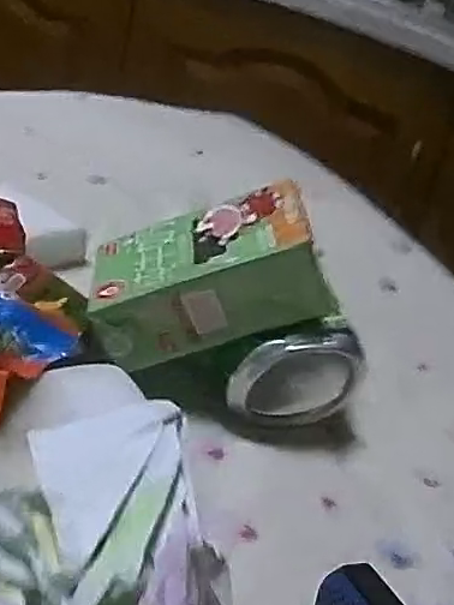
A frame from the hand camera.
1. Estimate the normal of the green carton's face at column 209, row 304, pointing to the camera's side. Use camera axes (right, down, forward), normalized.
[0.05, 0.56, -0.83]
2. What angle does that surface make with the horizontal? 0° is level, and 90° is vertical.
87 degrees
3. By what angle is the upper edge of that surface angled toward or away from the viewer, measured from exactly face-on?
34 degrees toward the viewer
